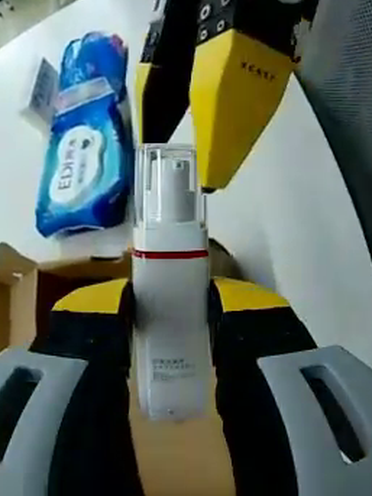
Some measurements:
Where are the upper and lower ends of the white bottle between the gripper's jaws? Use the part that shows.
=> [163, 144] and [177, 420]
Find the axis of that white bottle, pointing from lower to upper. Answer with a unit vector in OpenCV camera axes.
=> x=-0.05, y=-1.00, z=-0.04
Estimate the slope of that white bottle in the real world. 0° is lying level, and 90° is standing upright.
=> 15 deg
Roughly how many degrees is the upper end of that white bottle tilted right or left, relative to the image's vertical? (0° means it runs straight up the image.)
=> 3 deg left
